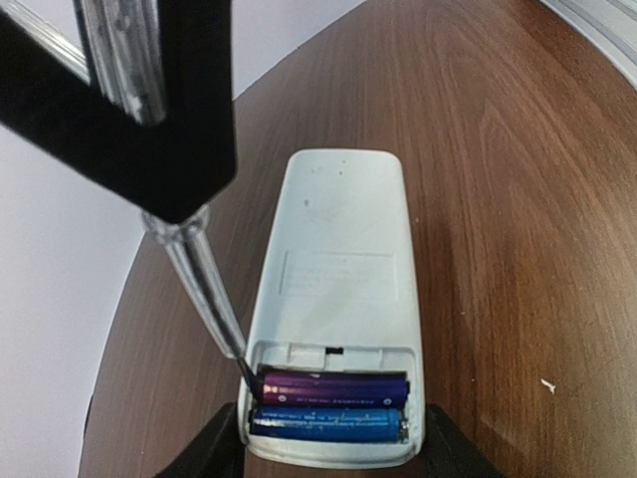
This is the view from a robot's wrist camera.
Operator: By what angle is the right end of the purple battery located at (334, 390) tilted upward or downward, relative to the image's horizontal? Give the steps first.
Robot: Ends: right (408, 392); left (261, 384)
Result: downward by 3°
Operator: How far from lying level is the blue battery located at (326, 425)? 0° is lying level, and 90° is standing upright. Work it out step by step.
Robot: Ends: right (401, 424); left (251, 421)
Axis, left to right (right, down, forward): (1.00, 0.00, -0.05)
Up: (-0.65, -0.48, -0.59)
Result: 38°
